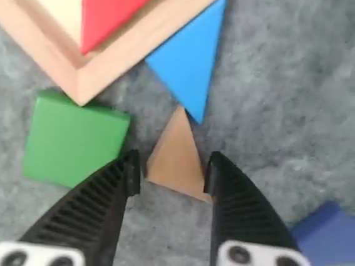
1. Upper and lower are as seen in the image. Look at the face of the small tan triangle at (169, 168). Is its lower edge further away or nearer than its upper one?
further away
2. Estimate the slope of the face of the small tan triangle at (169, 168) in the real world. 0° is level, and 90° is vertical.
3°
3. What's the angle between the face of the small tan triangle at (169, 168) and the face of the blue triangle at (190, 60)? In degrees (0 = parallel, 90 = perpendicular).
7°
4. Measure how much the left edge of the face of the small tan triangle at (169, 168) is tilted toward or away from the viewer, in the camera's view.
8° toward the viewer
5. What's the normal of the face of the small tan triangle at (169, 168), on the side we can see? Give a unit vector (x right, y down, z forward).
x=0.15, y=0.35, z=-0.92
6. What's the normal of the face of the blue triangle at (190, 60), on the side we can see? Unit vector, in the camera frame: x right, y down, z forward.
x=0.09, y=0.45, z=-0.89
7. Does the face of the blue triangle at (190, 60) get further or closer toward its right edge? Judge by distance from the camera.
further
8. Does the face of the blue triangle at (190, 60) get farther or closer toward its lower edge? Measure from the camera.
farther
